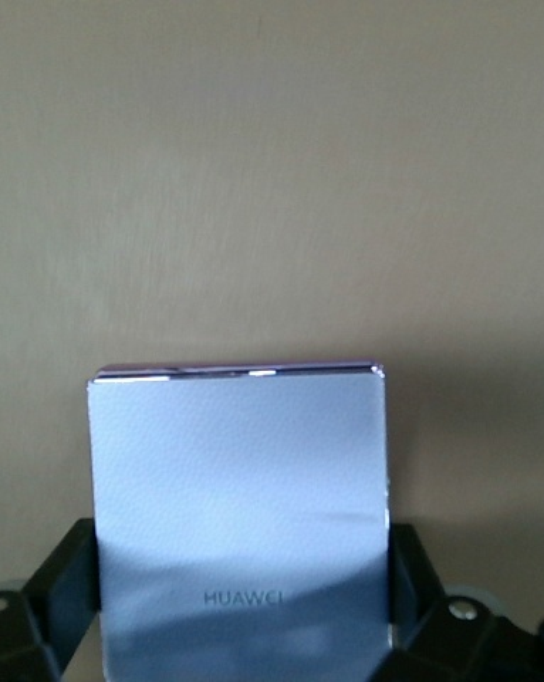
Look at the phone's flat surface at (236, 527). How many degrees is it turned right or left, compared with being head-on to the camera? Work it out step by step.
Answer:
Normal (right, down, forward): (-0.02, 0.01, -1.00)
Result: Left by 5 degrees
